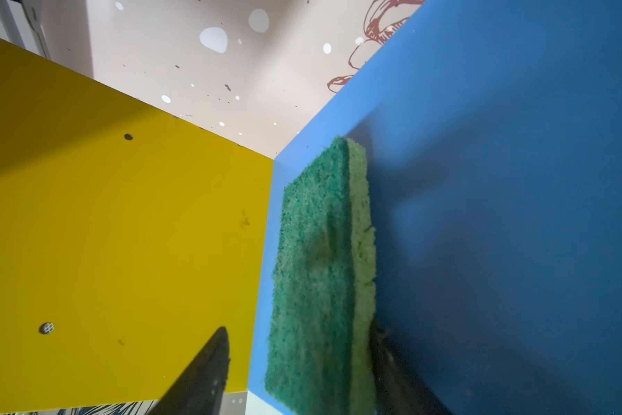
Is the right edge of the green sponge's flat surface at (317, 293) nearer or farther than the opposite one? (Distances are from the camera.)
Nearer.

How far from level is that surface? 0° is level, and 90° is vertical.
1 degree.

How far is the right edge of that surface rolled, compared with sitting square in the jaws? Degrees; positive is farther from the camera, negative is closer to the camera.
-57

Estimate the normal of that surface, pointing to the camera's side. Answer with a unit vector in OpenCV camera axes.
x=-0.81, y=-0.25, z=-0.53

